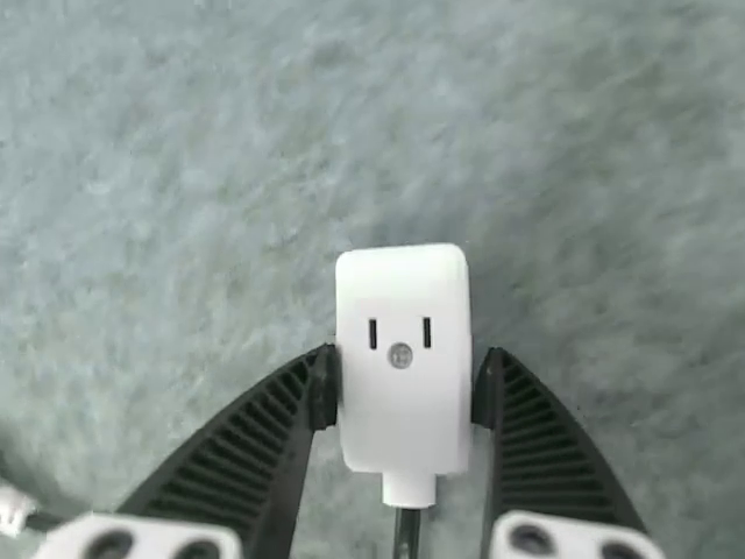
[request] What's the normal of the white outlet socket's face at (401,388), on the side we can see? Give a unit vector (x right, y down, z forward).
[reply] x=-0.25, y=0.04, z=-0.97
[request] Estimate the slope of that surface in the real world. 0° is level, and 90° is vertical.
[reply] 10 degrees
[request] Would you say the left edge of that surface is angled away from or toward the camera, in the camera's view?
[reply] away from the camera
